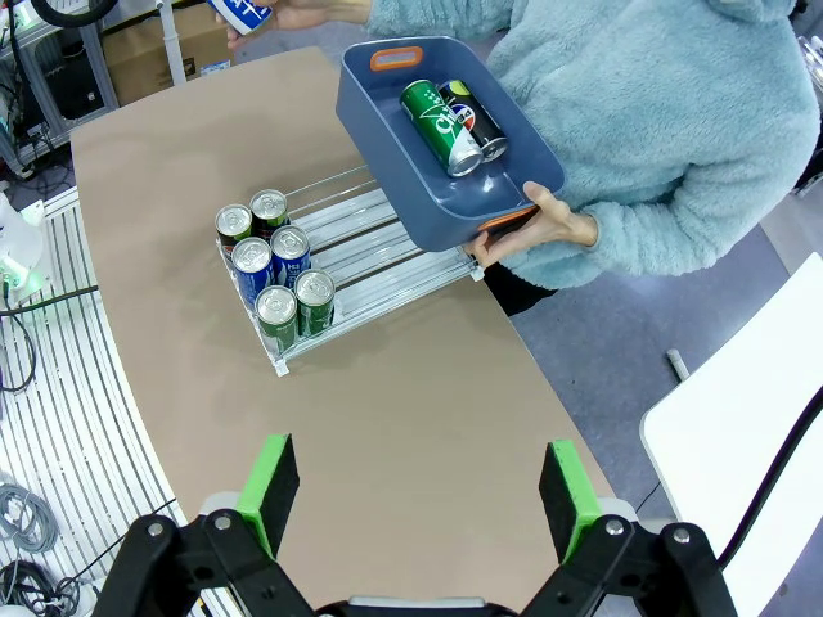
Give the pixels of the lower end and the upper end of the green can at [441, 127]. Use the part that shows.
[471, 172] and [410, 84]
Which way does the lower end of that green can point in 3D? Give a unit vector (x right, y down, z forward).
[0.47, 0.86, -0.17]
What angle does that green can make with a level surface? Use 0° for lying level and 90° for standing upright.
5 degrees.
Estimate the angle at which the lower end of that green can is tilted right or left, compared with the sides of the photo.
Right by 34 degrees.
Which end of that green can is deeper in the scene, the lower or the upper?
Upper.
